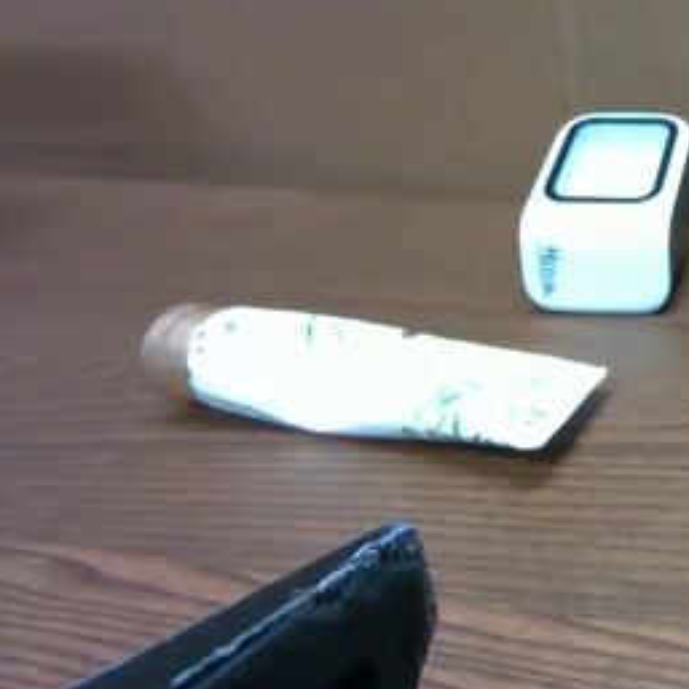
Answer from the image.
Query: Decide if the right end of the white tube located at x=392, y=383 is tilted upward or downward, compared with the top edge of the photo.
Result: down
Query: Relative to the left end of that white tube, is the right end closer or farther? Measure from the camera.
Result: closer
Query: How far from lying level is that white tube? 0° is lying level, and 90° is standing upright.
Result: 4°
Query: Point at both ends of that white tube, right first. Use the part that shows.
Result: x=597, y=413 and x=143, y=345
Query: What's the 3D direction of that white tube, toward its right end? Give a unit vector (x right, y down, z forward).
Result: [0.81, 0.16, -0.56]
